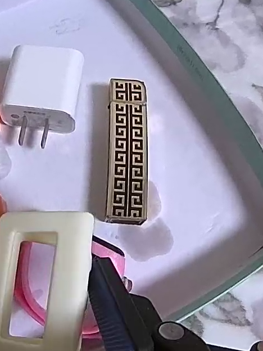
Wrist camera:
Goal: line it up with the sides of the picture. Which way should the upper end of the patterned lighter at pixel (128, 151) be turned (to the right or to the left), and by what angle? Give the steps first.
Ends: upper (129, 78); lower (124, 224)
Result: Turn it 2 degrees to the left
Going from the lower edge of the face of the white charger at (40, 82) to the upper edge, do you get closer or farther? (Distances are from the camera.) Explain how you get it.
Normal (right, down, forward): (0.18, -0.30, -0.94)
Result: Farther
